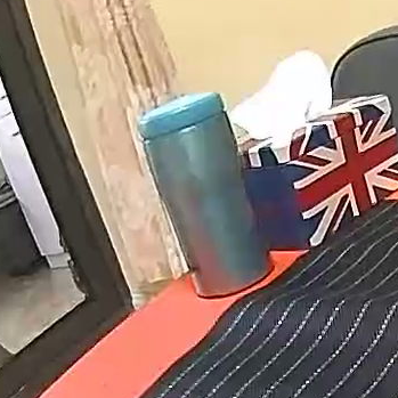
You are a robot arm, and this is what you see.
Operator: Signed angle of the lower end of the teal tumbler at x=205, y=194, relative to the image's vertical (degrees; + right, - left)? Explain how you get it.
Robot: Ends: lower x=234, y=293; upper x=179, y=97
Result: 16
